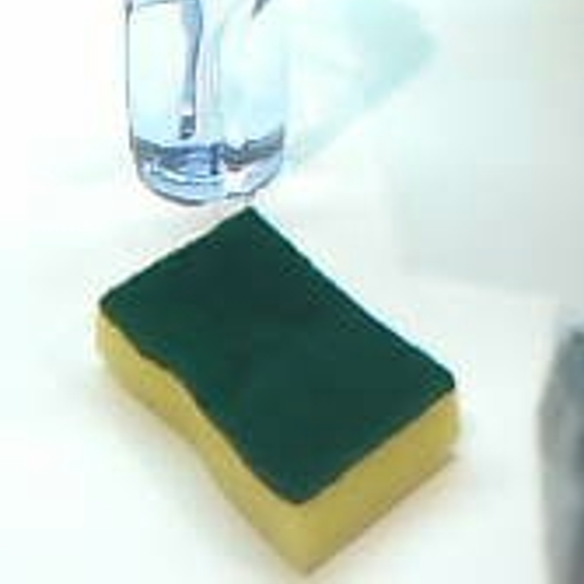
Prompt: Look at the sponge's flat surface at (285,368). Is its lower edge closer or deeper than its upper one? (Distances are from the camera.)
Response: Closer.

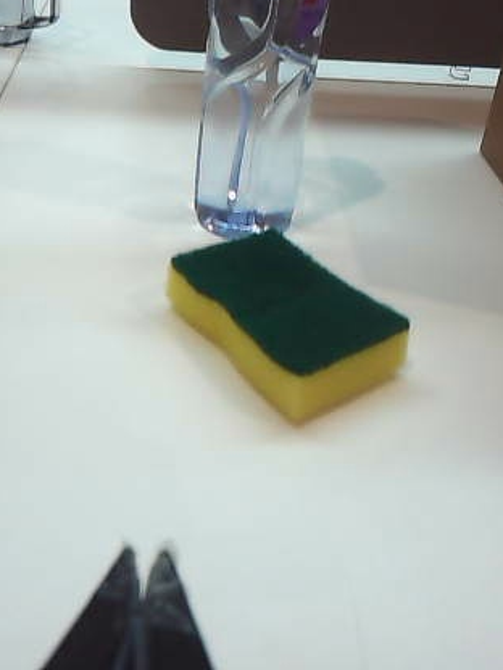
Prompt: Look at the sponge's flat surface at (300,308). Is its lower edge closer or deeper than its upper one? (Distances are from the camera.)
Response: Closer.

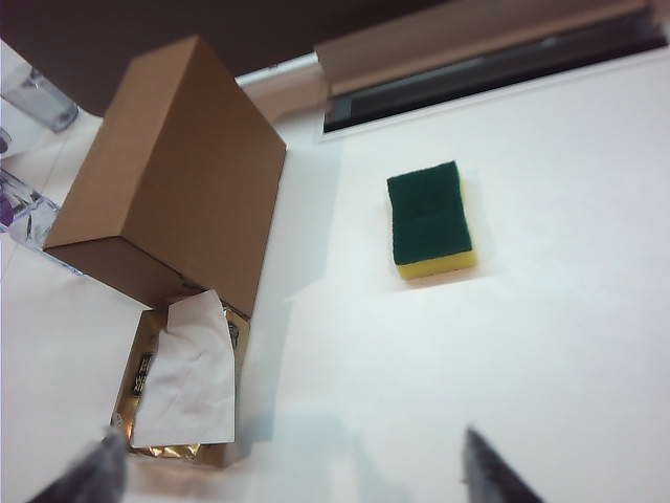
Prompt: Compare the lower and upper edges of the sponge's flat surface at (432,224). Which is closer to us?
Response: Lower.

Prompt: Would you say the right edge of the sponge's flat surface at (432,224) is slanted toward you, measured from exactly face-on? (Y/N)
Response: Y

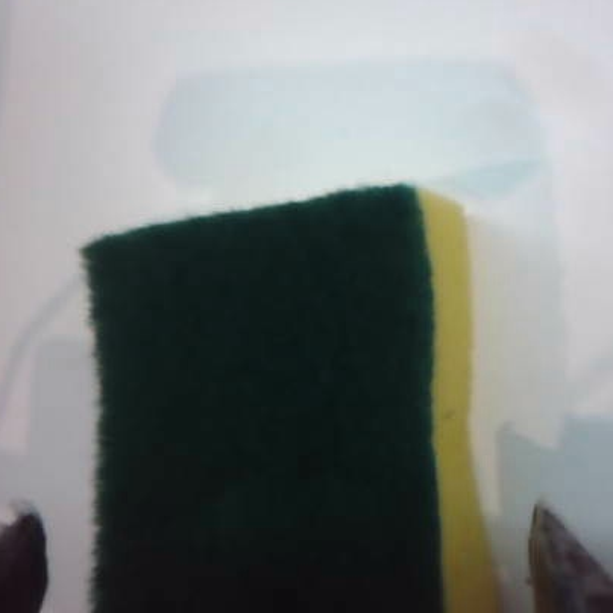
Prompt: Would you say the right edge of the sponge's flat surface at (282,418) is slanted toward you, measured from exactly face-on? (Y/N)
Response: Y

